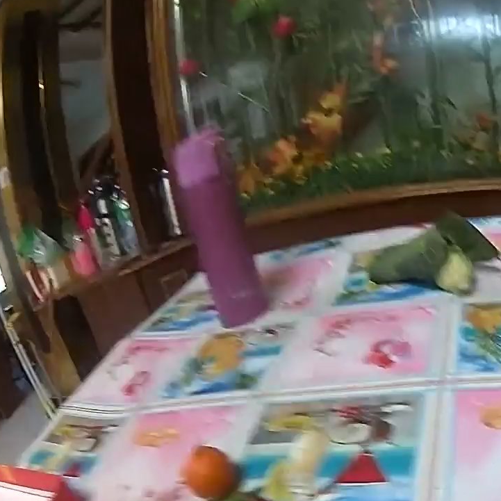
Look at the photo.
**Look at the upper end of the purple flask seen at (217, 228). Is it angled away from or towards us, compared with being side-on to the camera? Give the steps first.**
Ends: upper (194, 134); lower (246, 322)
Axis, lower to upper (right, down, forward): [-0.30, -0.93, -0.23]
Result: towards

